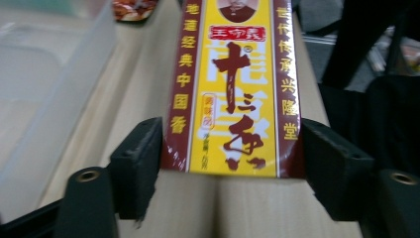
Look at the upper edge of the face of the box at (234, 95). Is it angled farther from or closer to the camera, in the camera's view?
farther
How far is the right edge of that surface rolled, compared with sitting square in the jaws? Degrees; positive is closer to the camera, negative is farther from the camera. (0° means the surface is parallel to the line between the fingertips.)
0
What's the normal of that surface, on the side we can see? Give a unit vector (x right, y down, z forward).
(-0.01, -0.31, -0.95)
